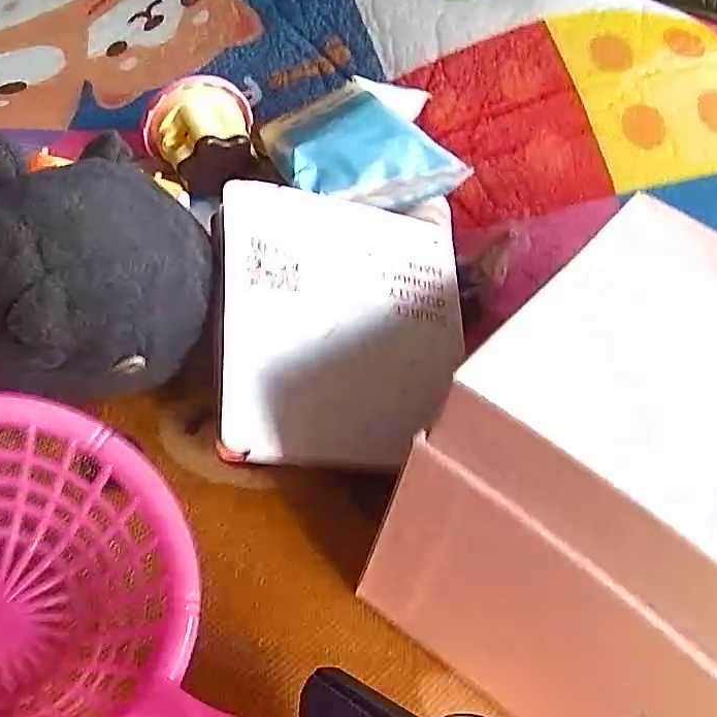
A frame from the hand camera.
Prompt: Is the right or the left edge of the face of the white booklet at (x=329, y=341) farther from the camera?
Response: Right.

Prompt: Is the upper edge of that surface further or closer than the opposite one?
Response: Further.

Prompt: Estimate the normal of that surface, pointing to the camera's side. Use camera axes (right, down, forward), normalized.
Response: [0.46, -0.29, -0.84]

